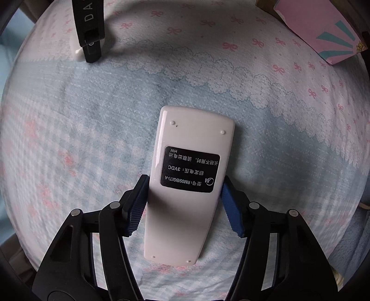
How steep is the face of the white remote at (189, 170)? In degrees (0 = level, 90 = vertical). 1 deg
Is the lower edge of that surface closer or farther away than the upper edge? farther away
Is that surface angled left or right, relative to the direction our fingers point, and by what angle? left by 1 deg
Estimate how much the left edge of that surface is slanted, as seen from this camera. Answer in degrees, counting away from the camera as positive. -2
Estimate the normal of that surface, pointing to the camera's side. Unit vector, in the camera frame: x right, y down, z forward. (0.00, 0.11, -0.99)
